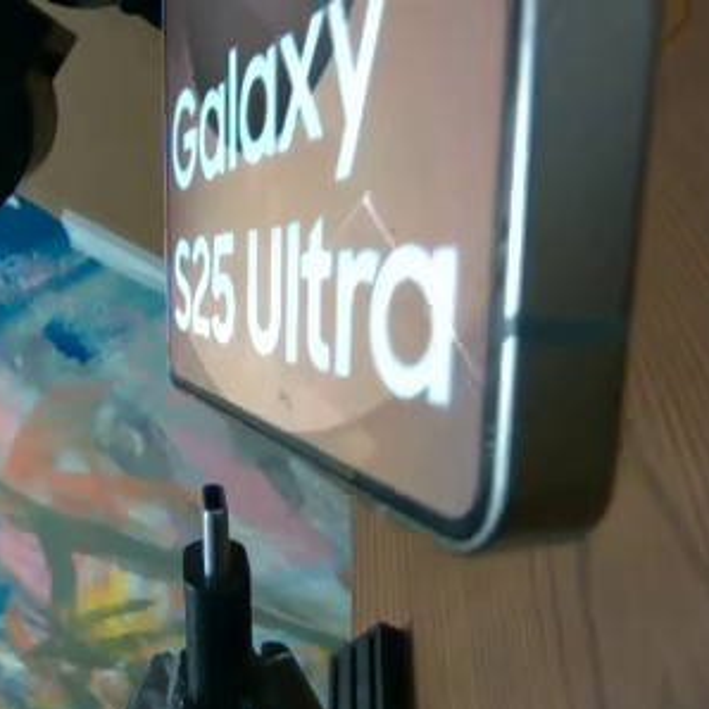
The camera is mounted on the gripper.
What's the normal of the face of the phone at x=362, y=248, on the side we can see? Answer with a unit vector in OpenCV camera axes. x=-0.88, y=0.02, z=-0.47
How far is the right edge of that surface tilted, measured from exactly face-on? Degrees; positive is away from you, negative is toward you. -62
